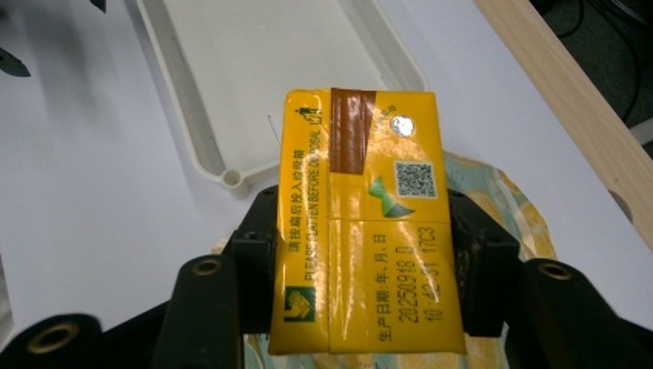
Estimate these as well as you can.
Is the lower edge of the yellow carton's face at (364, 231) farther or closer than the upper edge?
Closer
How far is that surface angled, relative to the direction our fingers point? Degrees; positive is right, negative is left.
-1
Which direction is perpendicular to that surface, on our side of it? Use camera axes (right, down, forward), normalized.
(0.00, -0.31, -0.95)
